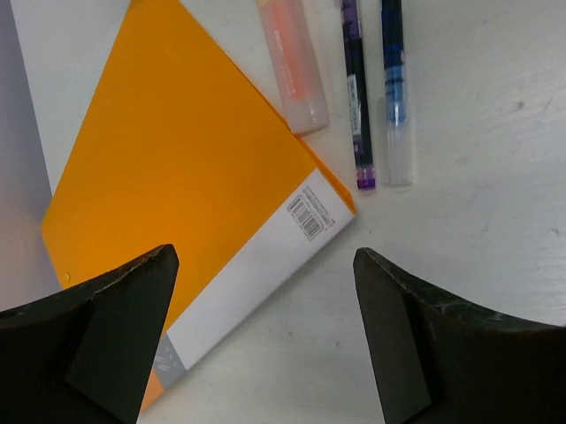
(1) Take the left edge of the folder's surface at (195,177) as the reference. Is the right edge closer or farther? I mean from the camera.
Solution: Closer
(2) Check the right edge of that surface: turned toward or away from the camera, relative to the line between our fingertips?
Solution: Toward the camera
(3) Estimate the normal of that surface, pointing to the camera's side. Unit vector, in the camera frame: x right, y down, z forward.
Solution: [-0.54, 0.12, -0.83]
